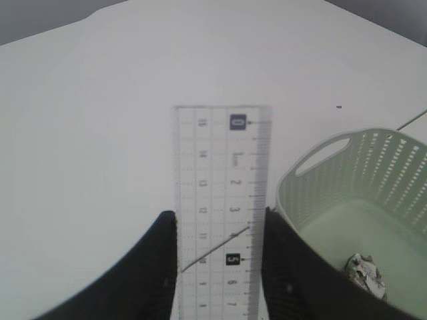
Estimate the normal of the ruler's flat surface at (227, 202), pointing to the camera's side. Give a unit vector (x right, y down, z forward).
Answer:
x=0.07, y=0.30, z=-0.95
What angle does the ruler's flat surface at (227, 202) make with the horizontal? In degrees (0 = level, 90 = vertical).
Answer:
58°.
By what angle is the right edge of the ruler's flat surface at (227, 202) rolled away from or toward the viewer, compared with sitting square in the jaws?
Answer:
4° away from the viewer.
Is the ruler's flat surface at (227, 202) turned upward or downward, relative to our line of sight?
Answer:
Downward.
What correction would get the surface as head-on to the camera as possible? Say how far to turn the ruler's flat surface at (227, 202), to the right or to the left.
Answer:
Turn it 7° to the left.
